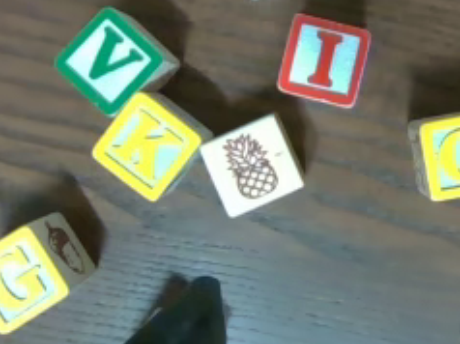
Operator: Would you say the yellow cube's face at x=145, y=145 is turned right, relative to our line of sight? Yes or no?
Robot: No.
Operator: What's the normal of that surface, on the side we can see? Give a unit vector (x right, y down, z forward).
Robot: (-0.11, 0.12, -0.99)
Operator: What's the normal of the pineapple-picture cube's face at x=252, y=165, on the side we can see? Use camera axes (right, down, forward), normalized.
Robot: (-0.12, 0.12, -0.99)
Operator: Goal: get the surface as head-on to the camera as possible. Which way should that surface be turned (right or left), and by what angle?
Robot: Turn it 5° right.
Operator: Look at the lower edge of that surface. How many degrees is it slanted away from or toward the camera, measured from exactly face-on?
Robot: 6° away from the camera.
